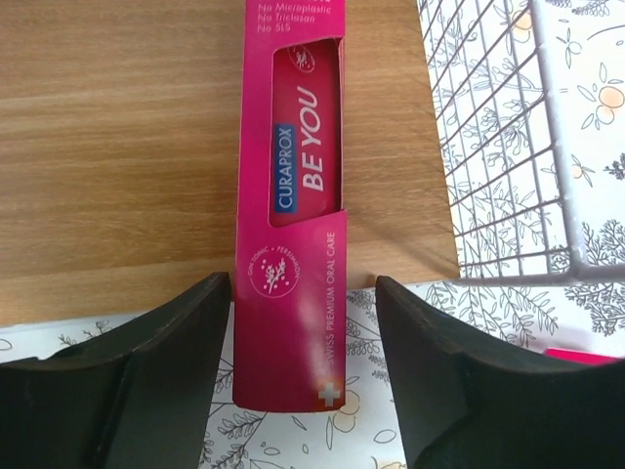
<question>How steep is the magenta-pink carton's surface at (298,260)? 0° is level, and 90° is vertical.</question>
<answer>2°</answer>
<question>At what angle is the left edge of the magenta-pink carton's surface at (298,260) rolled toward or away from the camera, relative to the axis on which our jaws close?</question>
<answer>Toward by 4°</answer>
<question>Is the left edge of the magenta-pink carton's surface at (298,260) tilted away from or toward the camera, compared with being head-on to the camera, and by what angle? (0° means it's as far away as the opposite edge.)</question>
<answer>Toward by 3°</answer>
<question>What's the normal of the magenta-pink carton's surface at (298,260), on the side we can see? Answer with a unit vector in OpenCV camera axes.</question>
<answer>[0.08, -0.11, -0.99]</answer>
